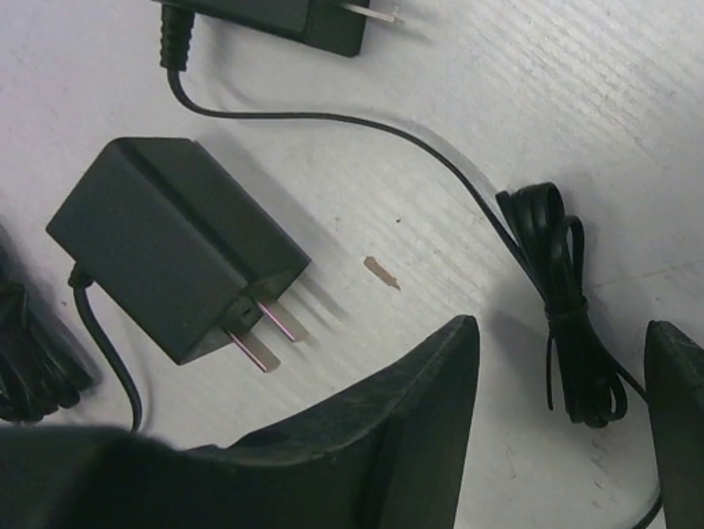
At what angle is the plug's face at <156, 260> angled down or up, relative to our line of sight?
Down by 13°
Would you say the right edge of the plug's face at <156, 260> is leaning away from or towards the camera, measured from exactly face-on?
Towards the camera
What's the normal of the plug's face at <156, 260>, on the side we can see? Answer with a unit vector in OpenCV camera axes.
x=-0.46, y=0.18, z=-0.87
